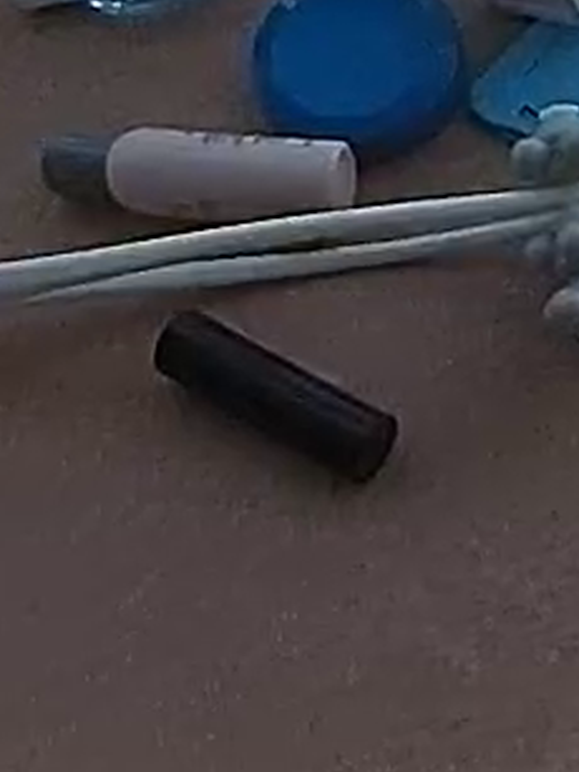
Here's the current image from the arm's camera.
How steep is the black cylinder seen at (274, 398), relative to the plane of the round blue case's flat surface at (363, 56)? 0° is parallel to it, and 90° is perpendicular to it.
1 deg
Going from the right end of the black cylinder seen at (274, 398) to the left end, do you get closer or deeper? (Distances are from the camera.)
Deeper
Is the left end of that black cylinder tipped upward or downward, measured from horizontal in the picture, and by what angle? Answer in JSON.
{"direction": "up", "degrees": 29}
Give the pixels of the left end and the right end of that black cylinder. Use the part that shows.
(159, 332) and (391, 461)
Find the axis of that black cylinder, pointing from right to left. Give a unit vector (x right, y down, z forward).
(-0.82, -0.46, 0.35)
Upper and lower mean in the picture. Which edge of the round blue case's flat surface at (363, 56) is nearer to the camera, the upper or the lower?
Lower
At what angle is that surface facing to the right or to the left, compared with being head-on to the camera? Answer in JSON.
{"direction": "left", "degrees": 11}
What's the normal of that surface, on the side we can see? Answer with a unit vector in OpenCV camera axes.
(-0.21, -0.36, -0.91)
